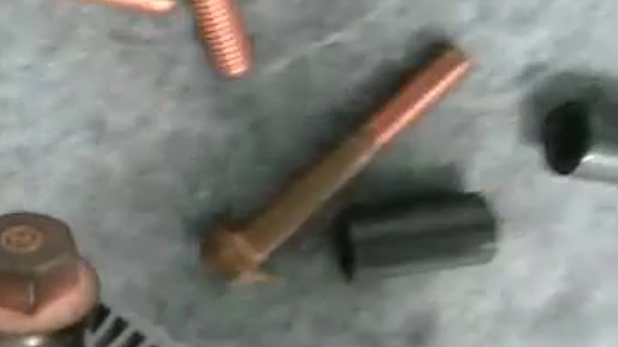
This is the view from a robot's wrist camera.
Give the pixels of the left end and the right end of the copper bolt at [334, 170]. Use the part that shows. [216, 273] and [465, 55]
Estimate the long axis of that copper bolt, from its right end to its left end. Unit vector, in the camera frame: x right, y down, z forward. x=-0.73, y=0.68, z=0.01
